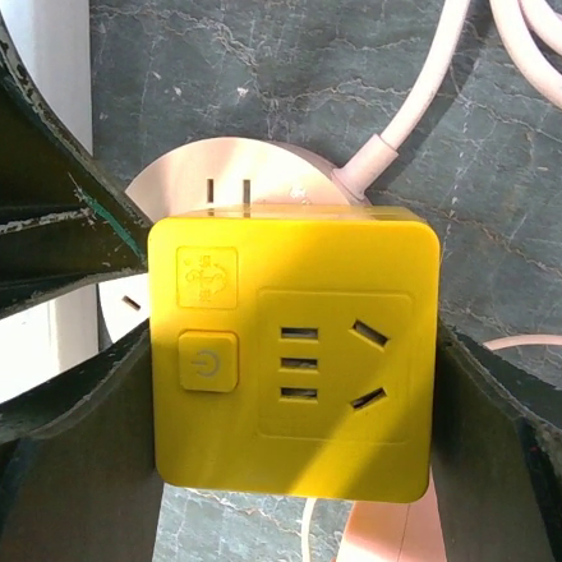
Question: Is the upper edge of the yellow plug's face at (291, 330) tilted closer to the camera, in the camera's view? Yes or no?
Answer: Yes.

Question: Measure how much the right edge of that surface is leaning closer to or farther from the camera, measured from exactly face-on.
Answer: Closer to the camera by 6 deg.

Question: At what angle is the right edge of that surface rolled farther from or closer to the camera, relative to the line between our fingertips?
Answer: Closer to the camera by 4 deg.

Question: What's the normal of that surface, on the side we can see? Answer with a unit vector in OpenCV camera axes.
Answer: [-0.12, 0.14, -0.98]

